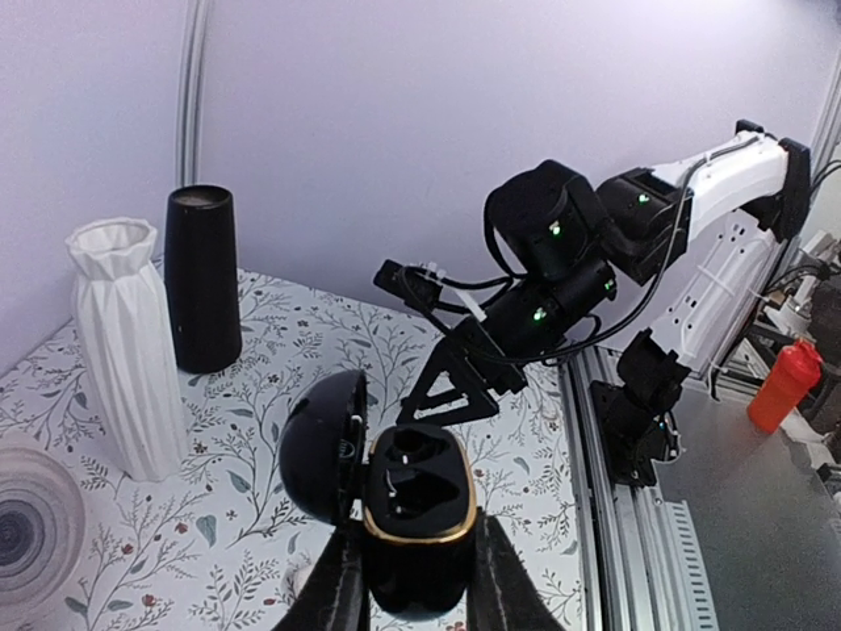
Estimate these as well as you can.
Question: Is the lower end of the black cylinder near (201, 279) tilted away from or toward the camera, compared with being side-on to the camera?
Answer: away

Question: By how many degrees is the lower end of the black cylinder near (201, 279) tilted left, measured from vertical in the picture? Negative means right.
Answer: -5

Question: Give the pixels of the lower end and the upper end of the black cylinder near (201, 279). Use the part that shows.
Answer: (212, 372) and (195, 185)

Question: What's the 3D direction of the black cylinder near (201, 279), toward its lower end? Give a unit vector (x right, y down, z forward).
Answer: [-0.15, 0.85, 0.51]

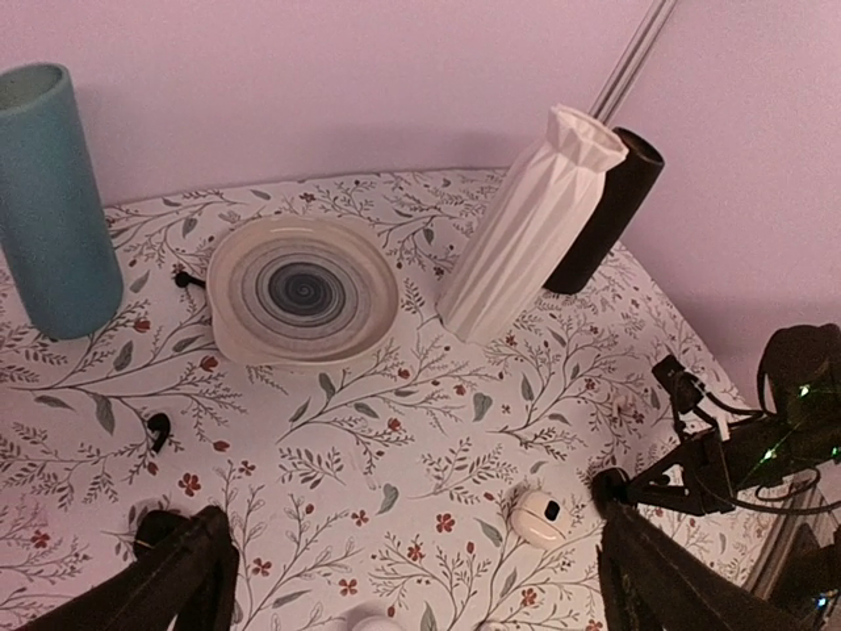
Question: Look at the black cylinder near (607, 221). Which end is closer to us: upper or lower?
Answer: upper

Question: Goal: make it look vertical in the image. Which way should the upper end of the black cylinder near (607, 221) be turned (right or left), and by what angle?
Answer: turn it left by 31°

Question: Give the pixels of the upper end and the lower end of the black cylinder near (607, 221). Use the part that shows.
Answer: (652, 144) and (559, 297)

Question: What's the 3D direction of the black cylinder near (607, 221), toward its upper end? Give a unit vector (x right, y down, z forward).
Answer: [0.26, -0.66, -0.70]

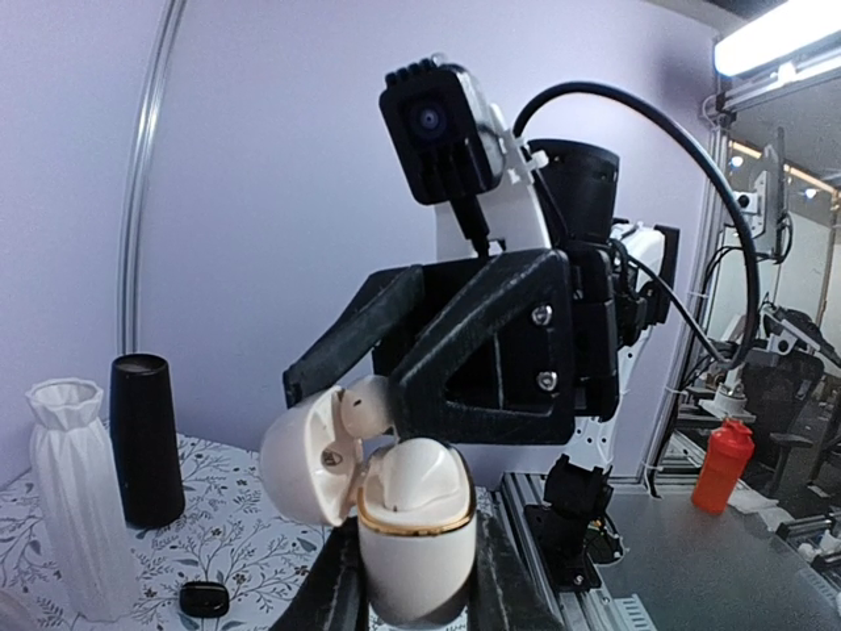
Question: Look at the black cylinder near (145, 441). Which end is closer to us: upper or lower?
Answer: upper

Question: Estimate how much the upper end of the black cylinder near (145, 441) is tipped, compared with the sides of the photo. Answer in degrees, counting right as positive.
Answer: -7

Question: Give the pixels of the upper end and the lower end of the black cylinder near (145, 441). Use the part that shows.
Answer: (138, 354) and (159, 527)

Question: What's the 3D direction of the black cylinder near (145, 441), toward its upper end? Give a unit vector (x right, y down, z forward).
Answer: [0.09, -0.98, -0.16]

